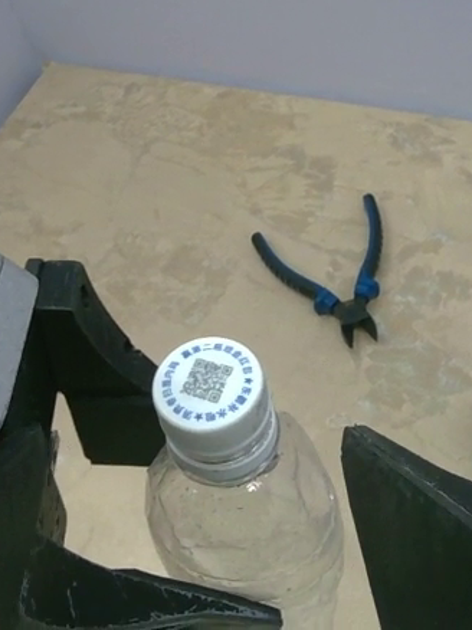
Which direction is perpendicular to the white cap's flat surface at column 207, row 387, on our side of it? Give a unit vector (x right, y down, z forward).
(-0.25, -0.56, -0.79)
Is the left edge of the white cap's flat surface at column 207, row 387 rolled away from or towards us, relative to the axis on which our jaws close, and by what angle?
away from us by 17 deg
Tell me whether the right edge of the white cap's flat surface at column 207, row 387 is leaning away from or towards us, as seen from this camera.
towards us
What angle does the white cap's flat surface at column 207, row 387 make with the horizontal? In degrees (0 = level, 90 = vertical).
6 deg
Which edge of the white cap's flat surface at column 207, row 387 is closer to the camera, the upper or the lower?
the lower edge
